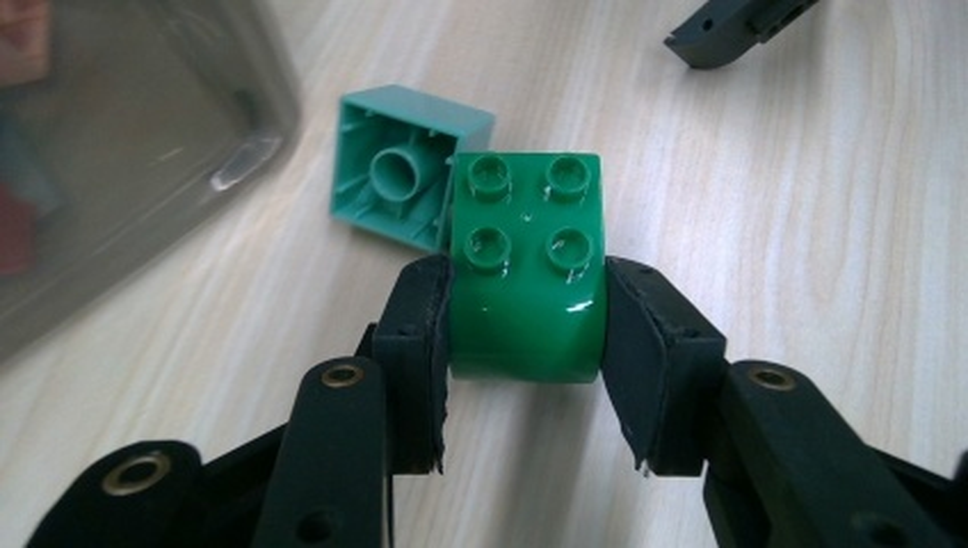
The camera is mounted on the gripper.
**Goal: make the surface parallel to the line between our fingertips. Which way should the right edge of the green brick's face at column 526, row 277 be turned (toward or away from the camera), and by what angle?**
turn it toward the camera by 2°

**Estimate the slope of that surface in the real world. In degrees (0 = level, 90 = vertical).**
14°

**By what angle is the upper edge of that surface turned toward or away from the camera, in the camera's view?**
away by 5°

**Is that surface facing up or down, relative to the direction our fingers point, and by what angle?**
up by 23°

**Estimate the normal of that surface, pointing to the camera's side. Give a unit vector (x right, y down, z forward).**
[0.03, -0.10, -0.99]

